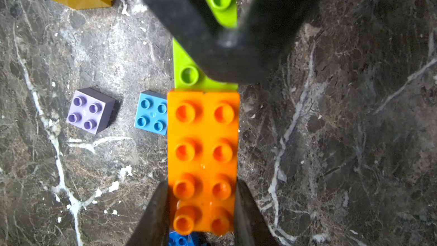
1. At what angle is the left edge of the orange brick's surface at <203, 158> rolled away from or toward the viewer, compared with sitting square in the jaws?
0 degrees
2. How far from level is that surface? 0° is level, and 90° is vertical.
3 degrees
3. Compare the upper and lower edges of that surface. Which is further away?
lower
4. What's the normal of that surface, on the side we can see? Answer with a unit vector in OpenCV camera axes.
(0.10, 0.29, -0.95)
